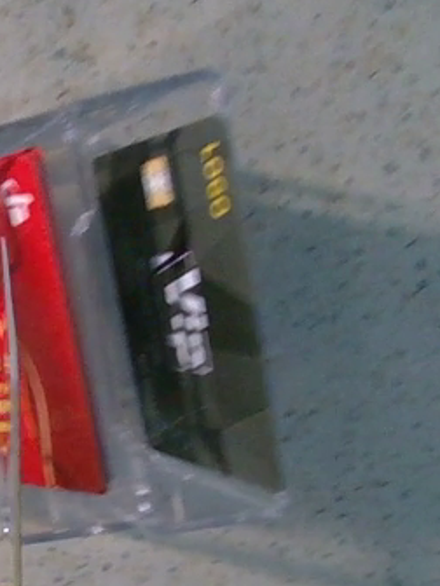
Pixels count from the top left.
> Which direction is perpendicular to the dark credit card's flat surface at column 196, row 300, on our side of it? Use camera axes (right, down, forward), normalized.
(-0.74, 0.23, -0.63)
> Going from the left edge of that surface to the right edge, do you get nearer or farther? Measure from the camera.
Nearer.
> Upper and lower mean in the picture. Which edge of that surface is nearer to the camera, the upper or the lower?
The upper edge.
